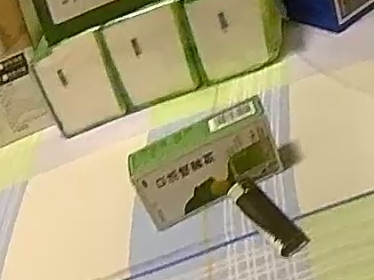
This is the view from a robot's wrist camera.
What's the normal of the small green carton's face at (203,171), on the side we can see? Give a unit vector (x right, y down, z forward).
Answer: x=0.15, y=0.51, z=-0.85
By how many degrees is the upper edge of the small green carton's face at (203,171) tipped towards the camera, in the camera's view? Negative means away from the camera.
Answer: 34
